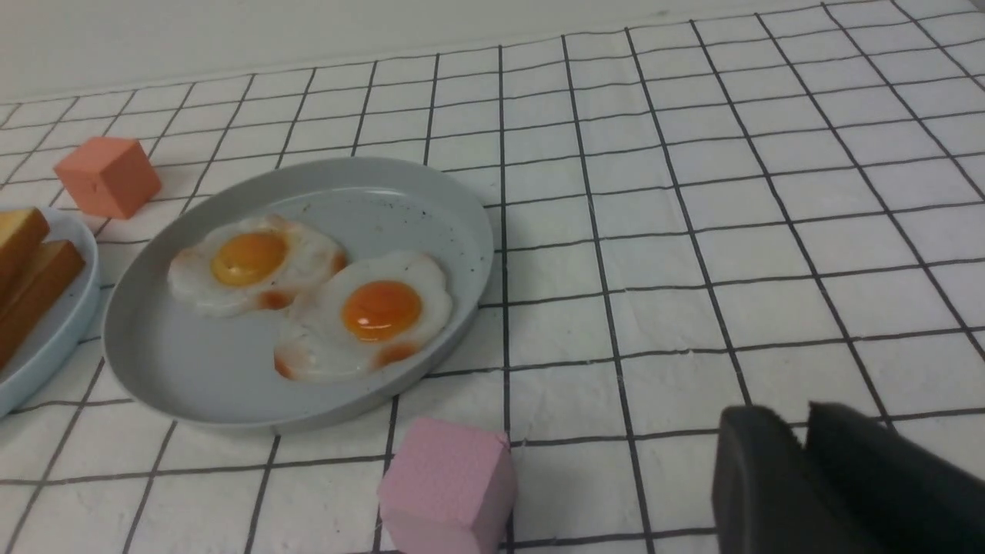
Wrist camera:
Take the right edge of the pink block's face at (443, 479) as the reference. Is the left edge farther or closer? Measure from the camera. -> Farther.
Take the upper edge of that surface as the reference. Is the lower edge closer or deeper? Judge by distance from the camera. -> Closer.
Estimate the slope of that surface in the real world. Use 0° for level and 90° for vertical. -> 2°.
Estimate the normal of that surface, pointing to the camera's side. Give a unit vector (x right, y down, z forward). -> (-0.16, -0.71, -0.69)
